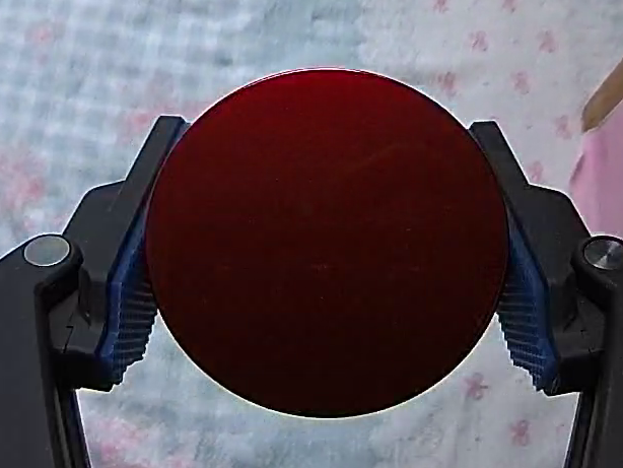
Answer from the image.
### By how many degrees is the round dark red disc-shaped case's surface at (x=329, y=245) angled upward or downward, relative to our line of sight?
0°.

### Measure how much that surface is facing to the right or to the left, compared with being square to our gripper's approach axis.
4° to the right.

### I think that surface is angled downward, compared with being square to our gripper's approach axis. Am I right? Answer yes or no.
No.

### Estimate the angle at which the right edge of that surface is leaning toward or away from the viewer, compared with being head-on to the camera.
4° away from the viewer.

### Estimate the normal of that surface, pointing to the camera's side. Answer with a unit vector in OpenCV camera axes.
(0.03, -0.01, -1.00)

